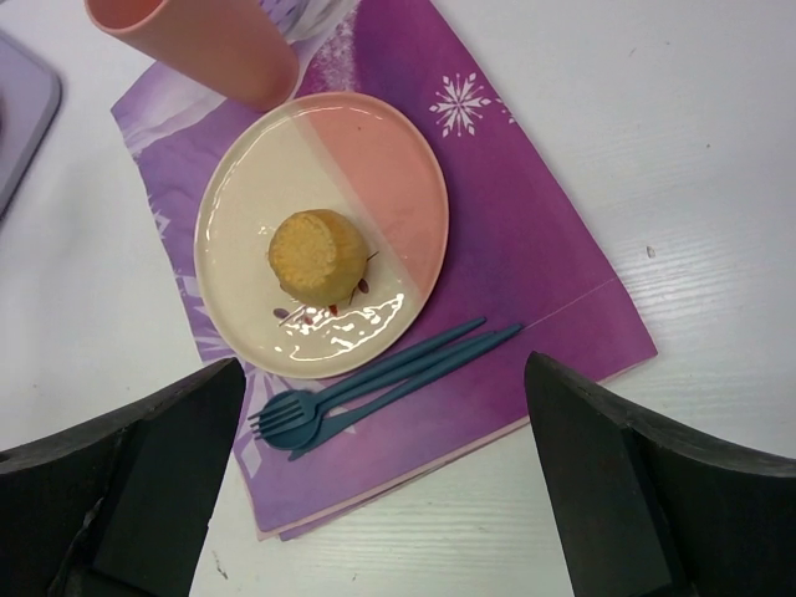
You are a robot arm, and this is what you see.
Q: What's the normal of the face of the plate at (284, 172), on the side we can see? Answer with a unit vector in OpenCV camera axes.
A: (-0.38, -0.12, -0.92)
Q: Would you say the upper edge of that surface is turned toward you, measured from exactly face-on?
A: No
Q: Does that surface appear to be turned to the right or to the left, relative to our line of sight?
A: Left
